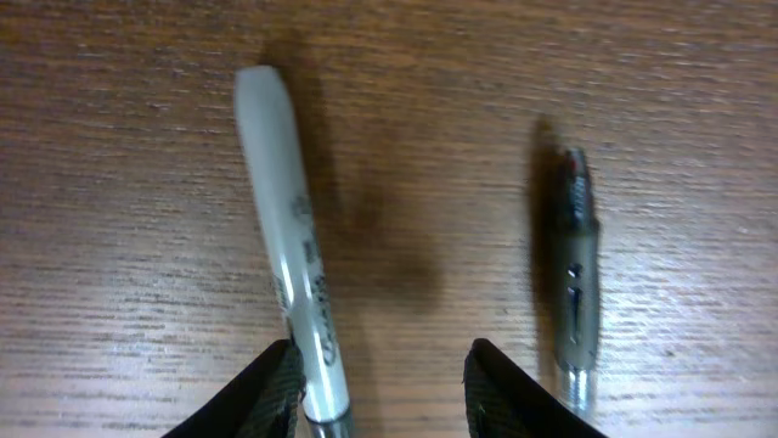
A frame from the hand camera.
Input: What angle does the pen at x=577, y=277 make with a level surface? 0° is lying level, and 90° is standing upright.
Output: 2°.
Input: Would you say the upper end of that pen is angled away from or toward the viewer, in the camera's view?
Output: Toward.
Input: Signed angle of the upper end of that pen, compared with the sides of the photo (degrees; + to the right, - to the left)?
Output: -1
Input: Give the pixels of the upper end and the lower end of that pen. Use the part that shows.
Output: x=575, y=149 and x=577, y=416
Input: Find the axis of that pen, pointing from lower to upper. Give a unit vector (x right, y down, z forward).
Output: x=-0.18, y=-0.92, z=-0.35
